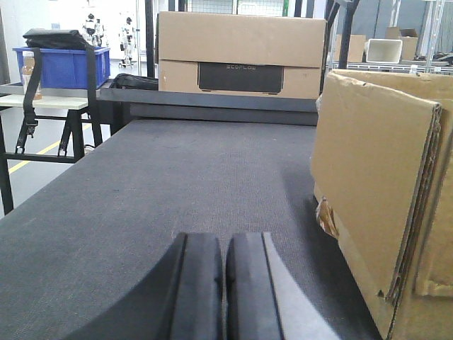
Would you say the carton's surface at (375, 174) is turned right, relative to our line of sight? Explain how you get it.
Normal (right, down, forward): [-1.00, -0.07, 0.01]
Result: No.
